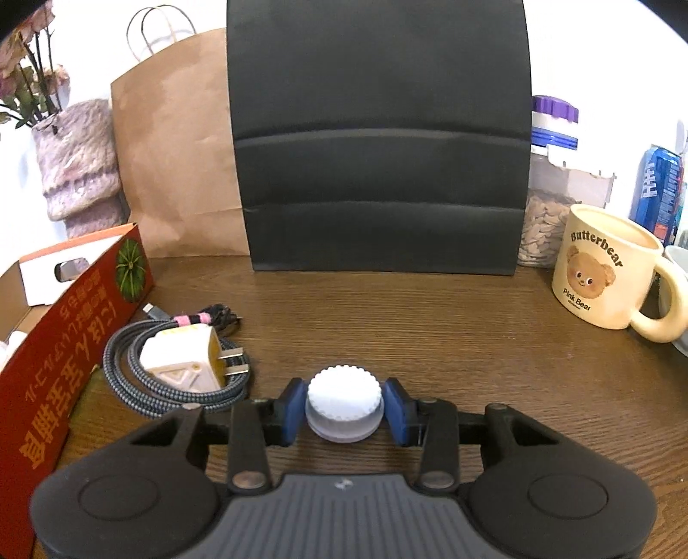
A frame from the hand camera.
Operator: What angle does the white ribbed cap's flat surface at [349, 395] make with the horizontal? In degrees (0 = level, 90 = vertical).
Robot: 6°.
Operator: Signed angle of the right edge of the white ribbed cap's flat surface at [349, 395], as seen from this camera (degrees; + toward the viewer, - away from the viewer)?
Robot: 1
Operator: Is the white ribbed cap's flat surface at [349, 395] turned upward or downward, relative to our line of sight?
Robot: Upward.
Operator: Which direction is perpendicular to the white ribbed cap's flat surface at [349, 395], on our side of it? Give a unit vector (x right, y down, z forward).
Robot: x=-0.02, y=-0.82, z=-0.57
